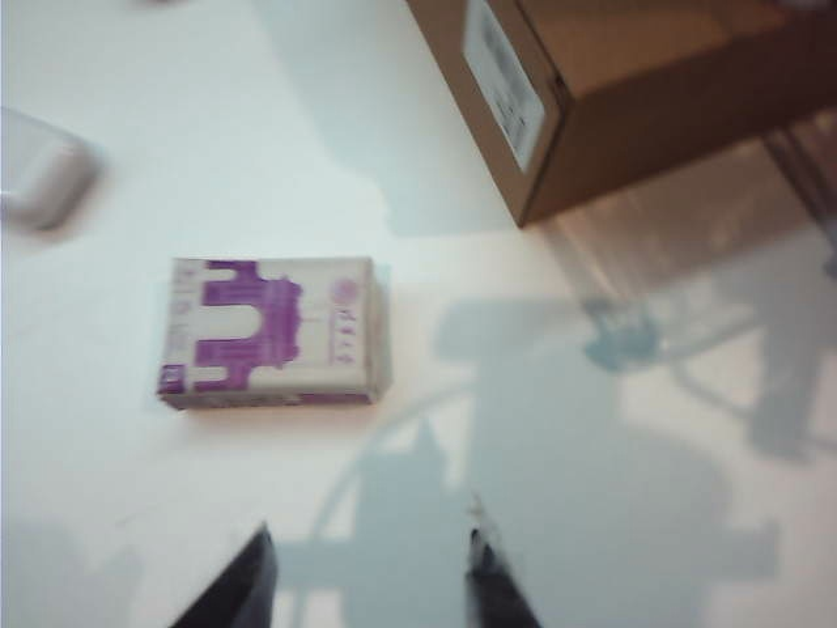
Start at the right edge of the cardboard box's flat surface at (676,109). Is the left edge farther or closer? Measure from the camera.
closer

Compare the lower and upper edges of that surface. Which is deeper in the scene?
the lower edge

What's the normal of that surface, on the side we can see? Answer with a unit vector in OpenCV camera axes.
x=0.38, y=0.87, z=-0.30

